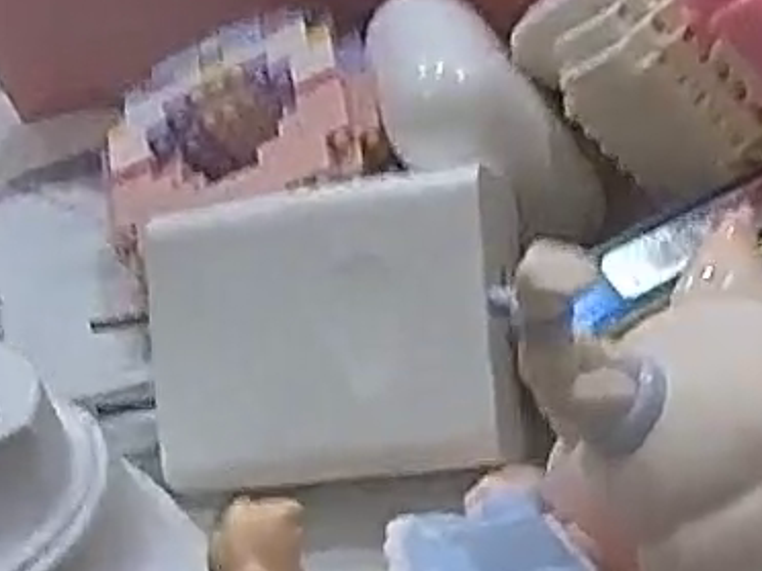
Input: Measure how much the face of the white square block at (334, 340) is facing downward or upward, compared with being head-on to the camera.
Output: 3° up
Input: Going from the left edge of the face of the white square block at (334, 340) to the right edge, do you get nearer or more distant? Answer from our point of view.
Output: Nearer
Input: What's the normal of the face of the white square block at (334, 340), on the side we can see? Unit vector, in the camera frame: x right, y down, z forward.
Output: [-0.33, -0.09, -0.94]
